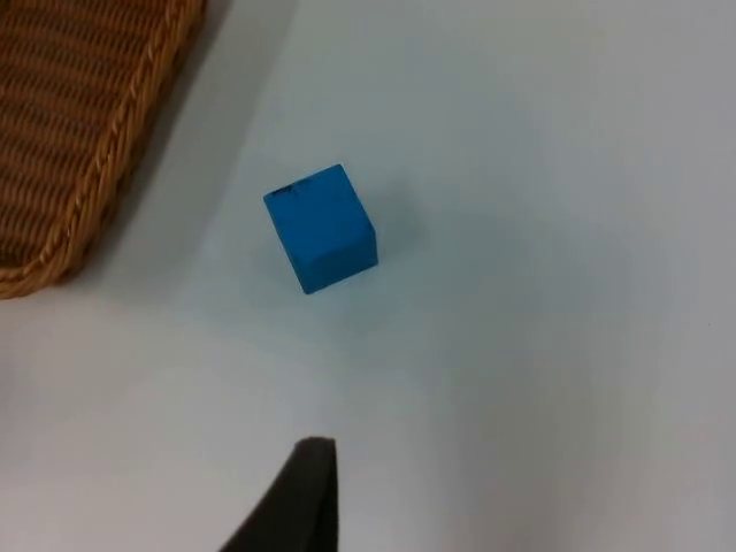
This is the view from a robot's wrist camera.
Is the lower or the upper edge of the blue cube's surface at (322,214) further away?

The upper edge.

